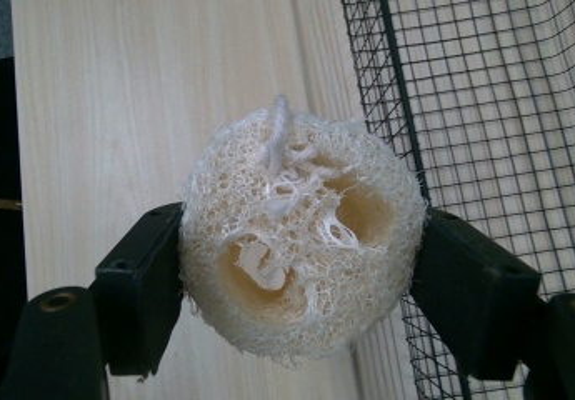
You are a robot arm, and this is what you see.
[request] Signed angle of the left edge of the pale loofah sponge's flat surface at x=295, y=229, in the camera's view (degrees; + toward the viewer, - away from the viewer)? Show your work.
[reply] Normal (right, down, forward): (0.09, 0.12, -0.99)
Result: 7
